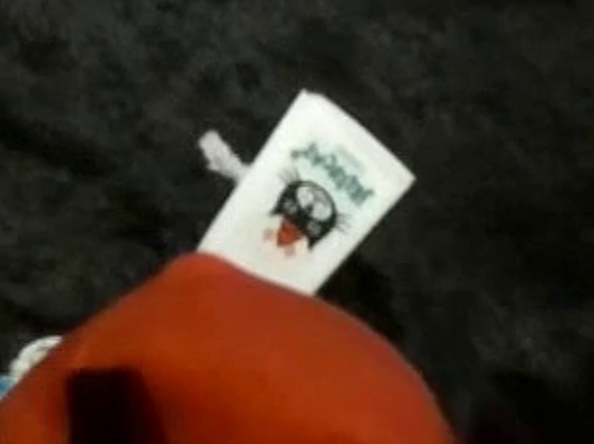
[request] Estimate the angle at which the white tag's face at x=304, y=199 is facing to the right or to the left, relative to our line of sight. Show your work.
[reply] Normal (right, down, forward): [0.08, 0.19, -0.98]
Result: right by 5°
